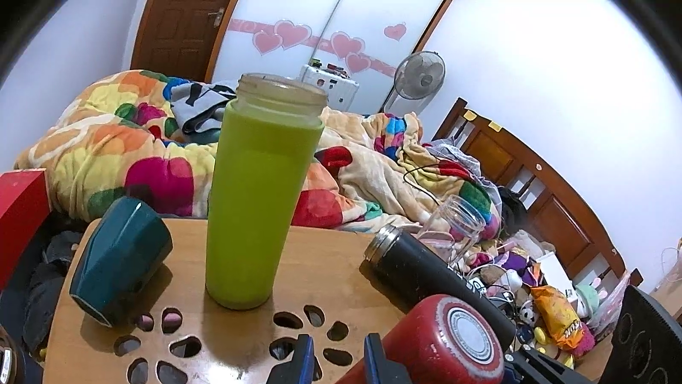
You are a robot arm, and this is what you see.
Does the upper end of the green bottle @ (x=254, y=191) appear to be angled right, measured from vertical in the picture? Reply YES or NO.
YES

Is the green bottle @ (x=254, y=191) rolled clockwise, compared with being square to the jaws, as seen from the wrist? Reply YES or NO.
YES

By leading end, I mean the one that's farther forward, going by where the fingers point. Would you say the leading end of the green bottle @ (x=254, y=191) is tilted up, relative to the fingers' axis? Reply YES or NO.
NO

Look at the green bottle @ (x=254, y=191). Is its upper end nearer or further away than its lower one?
nearer

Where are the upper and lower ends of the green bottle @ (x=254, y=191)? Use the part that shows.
(x=286, y=77) and (x=236, y=309)

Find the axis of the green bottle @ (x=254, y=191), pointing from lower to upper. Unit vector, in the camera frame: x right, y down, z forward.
x=0.36, y=-0.83, z=-0.42

